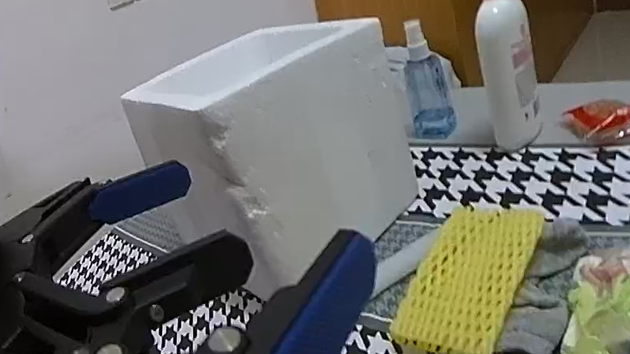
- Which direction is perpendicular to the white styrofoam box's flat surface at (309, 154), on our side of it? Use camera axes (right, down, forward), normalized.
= x=0.65, y=0.12, z=-0.75
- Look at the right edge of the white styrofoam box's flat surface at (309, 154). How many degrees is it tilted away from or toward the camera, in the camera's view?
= 40 degrees away
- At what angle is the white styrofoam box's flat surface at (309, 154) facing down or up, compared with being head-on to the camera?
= 7 degrees down
